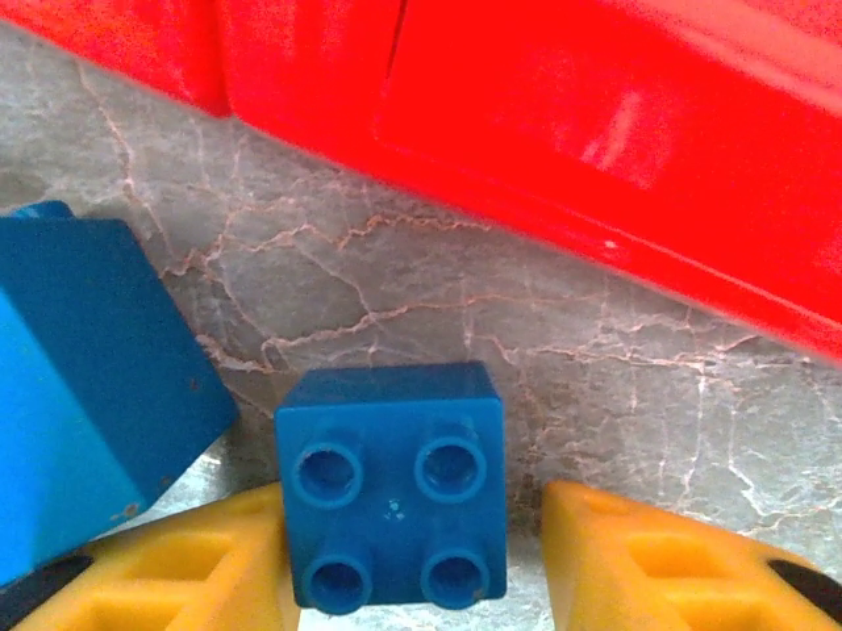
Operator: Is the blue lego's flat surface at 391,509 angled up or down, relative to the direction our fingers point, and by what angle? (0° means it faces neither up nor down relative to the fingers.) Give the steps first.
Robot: Normal (right, down, forward): (-0.01, 0.14, -0.99)
Fingers: (0.01, -0.44, 0.90)
Result: 18° up.
